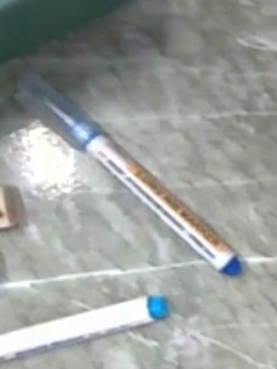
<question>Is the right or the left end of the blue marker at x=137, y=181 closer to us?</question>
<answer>The right end</answer>
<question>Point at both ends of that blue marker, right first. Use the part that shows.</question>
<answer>x=241, y=271 and x=20, y=78</answer>
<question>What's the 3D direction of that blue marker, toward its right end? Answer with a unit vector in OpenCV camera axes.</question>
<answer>[0.71, 0.67, -0.21]</answer>
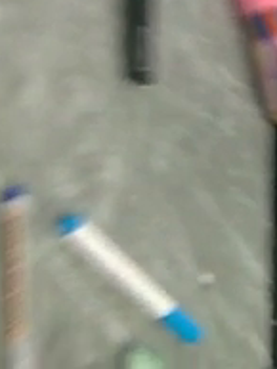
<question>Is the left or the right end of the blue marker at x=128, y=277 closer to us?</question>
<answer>The left end</answer>
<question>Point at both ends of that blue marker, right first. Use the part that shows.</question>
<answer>x=199, y=340 and x=61, y=216</answer>
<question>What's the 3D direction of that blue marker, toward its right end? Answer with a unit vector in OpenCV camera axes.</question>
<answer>[0.63, 0.58, 0.52]</answer>
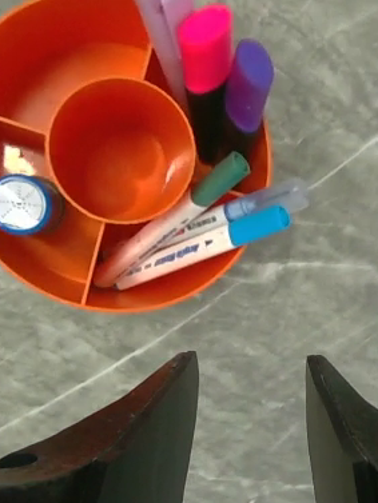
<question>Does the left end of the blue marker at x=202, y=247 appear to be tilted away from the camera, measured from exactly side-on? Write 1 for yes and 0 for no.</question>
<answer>1</answer>
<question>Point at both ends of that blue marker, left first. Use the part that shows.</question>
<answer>x=113, y=282 and x=289, y=213</answer>
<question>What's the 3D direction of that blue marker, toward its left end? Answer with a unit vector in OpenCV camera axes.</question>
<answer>[-0.76, 0.30, 0.58]</answer>
